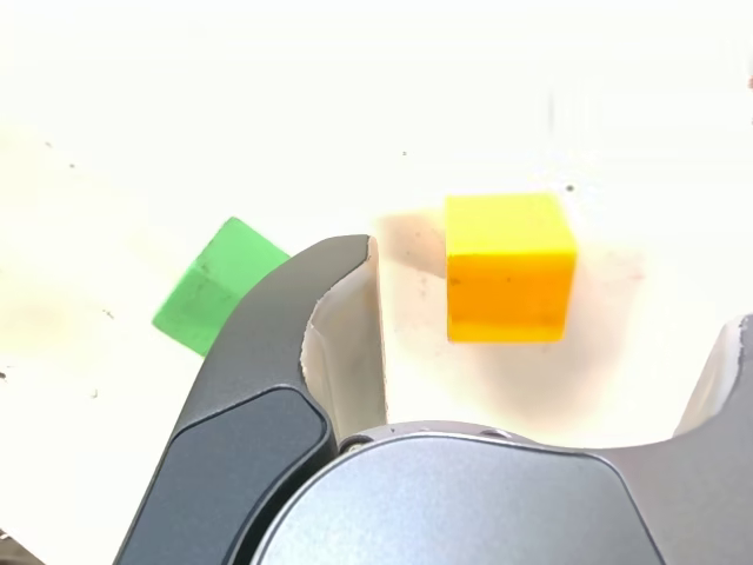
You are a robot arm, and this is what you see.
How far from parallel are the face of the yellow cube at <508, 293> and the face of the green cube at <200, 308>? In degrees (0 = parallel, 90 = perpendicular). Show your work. Normal (right, down, forward): [-0.11, 0.57, -0.81]
Other normal: [-0.13, 0.55, -0.83]
Result: 2°
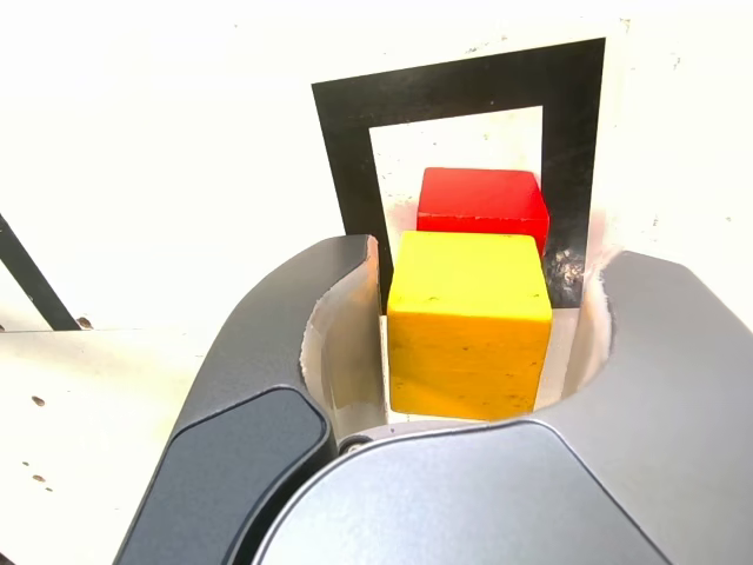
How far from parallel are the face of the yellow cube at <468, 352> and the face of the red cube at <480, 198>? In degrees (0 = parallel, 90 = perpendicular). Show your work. Normal (right, down, forward): [-0.17, 0.47, -0.87]
Other normal: [-0.03, -0.81, -0.59]
Result: 82°
